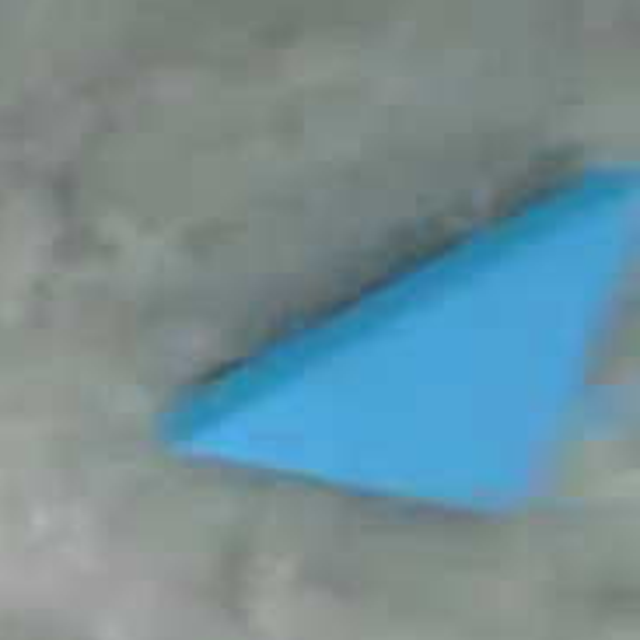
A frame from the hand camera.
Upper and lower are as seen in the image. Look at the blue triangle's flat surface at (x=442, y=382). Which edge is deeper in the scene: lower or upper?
lower
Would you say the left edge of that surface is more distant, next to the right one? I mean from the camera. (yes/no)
no
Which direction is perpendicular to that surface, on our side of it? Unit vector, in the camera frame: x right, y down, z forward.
x=0.39, y=0.35, z=-0.85
